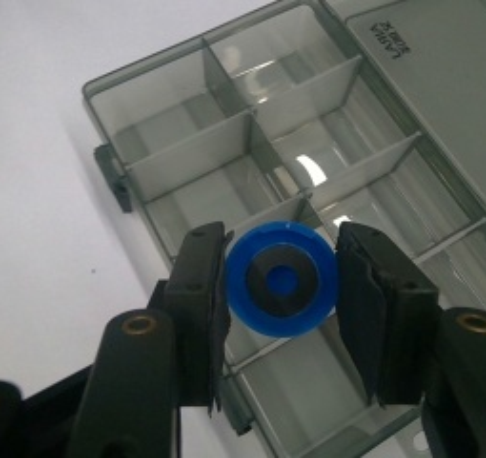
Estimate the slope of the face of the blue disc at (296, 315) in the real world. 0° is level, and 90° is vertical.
20 deg

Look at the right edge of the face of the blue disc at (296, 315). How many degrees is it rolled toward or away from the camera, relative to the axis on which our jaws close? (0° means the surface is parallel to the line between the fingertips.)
away by 10 deg

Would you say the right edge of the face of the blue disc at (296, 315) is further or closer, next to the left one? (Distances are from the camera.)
further

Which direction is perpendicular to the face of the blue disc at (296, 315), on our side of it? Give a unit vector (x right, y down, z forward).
x=0.17, y=-0.01, z=-0.99

